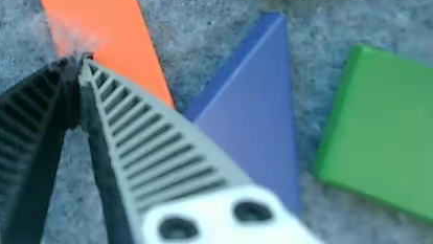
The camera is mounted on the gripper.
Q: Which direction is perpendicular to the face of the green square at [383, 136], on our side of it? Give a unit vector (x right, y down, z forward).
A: (0.06, 0.15, -0.99)
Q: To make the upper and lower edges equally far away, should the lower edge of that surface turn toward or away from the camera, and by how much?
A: turn it 10 degrees toward the camera
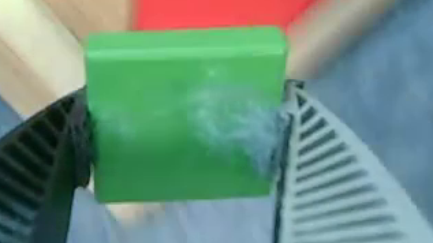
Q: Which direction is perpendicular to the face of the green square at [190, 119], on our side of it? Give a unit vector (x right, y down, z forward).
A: (0.08, 0.53, -0.84)
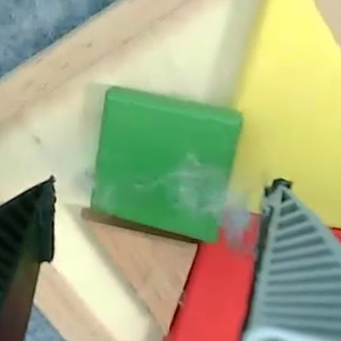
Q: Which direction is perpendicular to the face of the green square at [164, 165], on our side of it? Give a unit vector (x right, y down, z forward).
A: (-0.06, 0.42, -0.91)
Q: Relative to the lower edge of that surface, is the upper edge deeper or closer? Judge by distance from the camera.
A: closer
